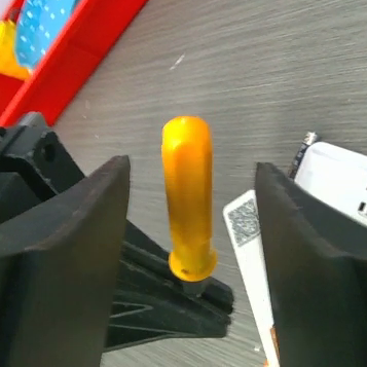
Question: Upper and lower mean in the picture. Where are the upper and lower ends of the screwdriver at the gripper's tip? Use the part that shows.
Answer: (184, 116) and (196, 295)

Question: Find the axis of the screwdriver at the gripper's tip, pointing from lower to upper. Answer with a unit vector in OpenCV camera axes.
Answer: [-0.06, -0.72, -0.70]

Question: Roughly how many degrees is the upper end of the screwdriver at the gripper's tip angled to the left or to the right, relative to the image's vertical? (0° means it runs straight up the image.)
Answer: left by 4°

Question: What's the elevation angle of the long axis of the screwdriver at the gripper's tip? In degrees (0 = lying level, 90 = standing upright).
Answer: 40°

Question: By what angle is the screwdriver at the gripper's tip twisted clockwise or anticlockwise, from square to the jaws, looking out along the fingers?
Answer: anticlockwise by 2°

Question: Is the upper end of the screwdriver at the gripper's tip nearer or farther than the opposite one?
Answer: nearer

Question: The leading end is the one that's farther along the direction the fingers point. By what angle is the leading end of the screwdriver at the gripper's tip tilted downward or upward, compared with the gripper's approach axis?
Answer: up by 75°

